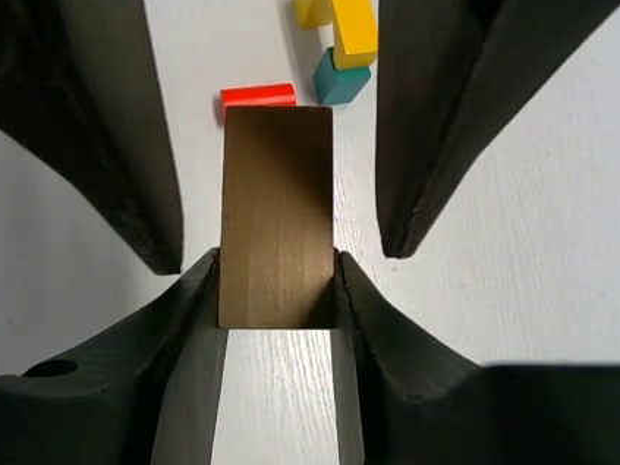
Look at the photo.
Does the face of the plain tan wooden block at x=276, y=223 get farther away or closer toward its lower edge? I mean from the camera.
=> closer
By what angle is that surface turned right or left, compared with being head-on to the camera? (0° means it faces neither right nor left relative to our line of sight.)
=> 2 degrees right
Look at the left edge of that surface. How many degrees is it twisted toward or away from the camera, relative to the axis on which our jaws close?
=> 5 degrees toward the camera
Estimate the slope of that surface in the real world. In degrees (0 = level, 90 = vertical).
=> 6 degrees
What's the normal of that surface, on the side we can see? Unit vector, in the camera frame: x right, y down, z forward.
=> (0.10, -0.16, -0.98)
